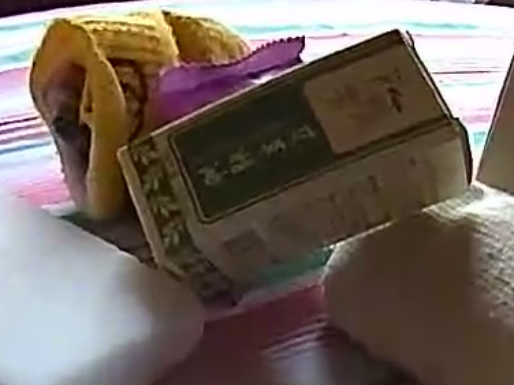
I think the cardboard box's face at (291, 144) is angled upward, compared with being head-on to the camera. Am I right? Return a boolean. True
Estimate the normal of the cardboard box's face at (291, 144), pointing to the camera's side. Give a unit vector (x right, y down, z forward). (-0.22, -0.30, -0.93)
